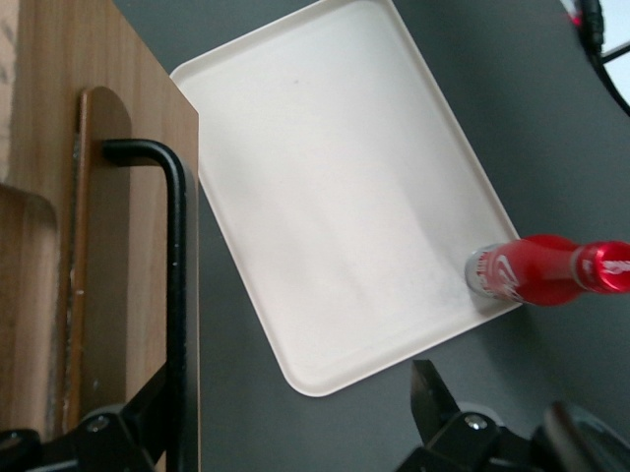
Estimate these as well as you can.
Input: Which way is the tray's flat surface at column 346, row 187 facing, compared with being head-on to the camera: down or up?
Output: up
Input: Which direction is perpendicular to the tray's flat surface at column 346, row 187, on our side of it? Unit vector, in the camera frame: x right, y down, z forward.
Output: x=-0.07, y=-0.10, z=-0.99
